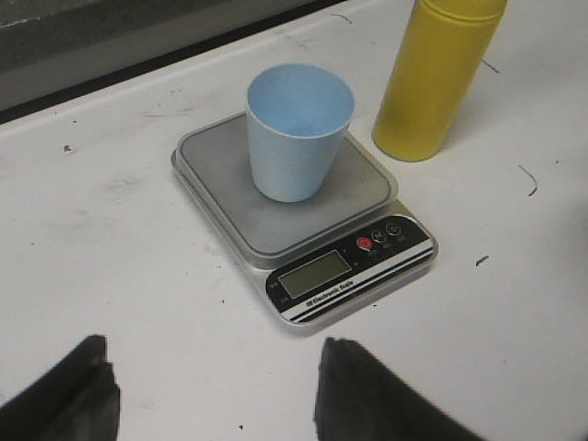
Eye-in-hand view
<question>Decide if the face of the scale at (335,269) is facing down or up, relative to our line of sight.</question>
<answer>Up.</answer>
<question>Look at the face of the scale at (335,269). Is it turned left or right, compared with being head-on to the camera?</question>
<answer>Right.</answer>
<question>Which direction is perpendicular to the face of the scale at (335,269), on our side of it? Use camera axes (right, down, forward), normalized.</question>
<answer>x=0.18, y=-0.53, z=-0.83</answer>
